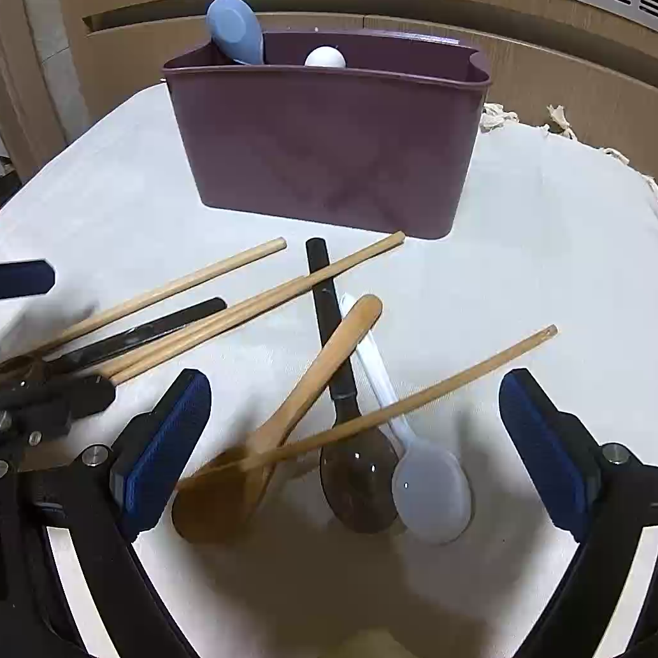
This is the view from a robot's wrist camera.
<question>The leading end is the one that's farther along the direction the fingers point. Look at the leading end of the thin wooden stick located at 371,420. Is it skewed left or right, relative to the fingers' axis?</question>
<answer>Right</answer>
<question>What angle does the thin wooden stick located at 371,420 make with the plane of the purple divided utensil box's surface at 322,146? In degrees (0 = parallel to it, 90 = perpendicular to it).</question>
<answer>37 degrees</answer>
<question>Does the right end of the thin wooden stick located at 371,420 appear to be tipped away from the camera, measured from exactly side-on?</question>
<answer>Yes</answer>
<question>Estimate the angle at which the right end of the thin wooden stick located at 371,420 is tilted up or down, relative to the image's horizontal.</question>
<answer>Up by 22 degrees</answer>
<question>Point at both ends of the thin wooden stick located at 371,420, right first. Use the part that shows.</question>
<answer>556,328 and 176,484</answer>
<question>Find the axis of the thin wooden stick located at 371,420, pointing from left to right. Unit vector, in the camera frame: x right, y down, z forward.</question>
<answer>[0.93, -0.31, 0.21]</answer>
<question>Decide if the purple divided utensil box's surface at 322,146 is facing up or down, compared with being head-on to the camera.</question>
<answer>Down</answer>
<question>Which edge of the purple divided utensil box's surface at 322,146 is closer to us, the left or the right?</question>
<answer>The right edge</answer>
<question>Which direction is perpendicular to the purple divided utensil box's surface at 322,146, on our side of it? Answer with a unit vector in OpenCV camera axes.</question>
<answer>[-0.25, 0.82, -0.51]</answer>
